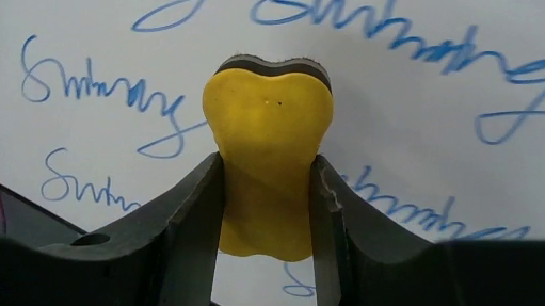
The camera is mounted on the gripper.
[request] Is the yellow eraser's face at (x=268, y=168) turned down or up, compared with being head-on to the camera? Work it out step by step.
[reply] Normal (right, down, forward): (-0.07, 0.52, -0.85)
Result: down
